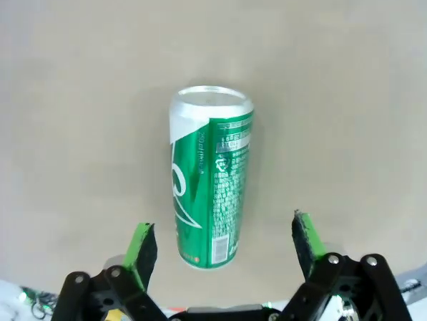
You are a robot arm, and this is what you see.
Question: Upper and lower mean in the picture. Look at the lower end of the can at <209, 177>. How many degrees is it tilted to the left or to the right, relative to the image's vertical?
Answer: 2° to the left

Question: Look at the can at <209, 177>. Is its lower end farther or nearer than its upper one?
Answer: Farther

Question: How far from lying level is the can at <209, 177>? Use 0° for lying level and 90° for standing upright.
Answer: 1°

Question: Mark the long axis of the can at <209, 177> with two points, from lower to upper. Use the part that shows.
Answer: <207, 268> and <213, 86>

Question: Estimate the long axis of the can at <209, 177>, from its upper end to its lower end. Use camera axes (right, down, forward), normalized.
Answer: (-0.04, 0.89, 0.45)

